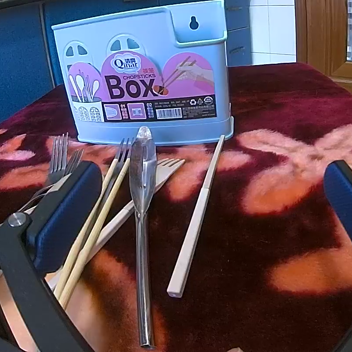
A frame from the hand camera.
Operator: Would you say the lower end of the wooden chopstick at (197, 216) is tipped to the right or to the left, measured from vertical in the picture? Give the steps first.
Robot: Ends: lower (173, 296); upper (221, 134)
Result: left
